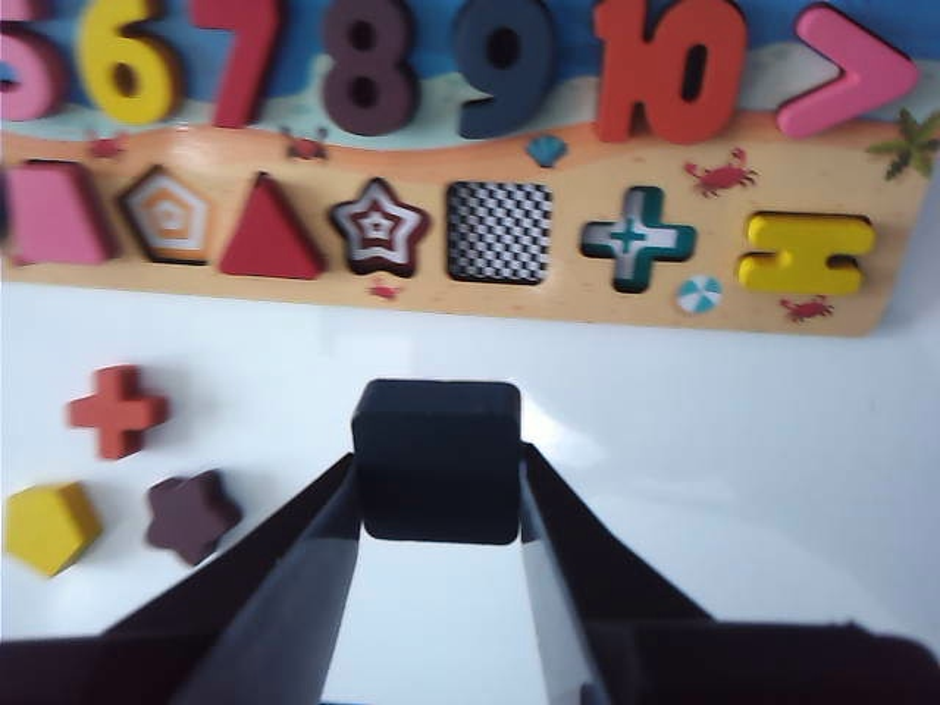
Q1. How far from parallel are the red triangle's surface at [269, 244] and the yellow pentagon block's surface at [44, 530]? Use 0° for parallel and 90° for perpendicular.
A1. 23°

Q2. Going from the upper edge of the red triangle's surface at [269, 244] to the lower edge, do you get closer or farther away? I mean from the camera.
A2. farther away

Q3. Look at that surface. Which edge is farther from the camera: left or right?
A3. the left edge

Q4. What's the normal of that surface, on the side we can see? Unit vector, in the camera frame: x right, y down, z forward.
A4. (-0.14, 0.47, -0.87)

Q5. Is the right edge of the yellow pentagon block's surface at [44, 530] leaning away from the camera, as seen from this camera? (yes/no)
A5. no

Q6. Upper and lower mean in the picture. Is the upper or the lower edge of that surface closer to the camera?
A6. the upper edge

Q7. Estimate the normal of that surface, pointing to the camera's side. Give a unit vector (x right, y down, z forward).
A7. (-0.11, 0.09, -0.99)

